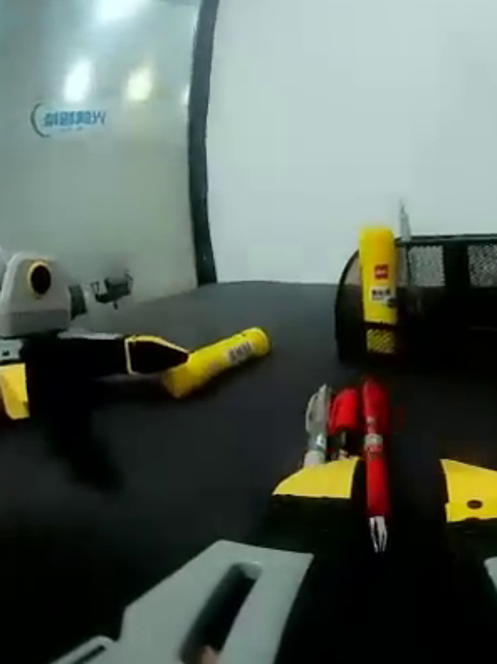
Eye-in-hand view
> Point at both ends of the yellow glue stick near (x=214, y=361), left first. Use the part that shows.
(x=164, y=388) and (x=265, y=334)
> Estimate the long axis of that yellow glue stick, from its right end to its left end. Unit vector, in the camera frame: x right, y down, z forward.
x=-0.71, y=0.34, z=-0.61
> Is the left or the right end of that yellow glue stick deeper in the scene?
right
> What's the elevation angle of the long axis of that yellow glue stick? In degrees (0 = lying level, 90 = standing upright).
3°
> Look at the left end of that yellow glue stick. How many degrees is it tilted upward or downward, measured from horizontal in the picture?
28° down
